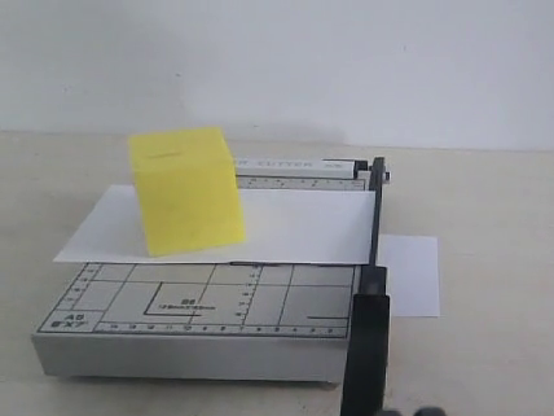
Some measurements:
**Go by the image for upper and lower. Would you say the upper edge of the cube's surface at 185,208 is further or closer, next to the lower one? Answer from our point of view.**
Closer.

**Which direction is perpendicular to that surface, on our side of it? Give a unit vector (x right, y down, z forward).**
x=0.23, y=0.41, z=-0.88

